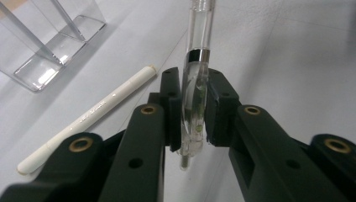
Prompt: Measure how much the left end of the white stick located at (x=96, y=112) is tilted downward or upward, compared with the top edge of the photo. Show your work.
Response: Ends: left (x=18, y=171); right (x=154, y=68)
Result: Down by 37 degrees

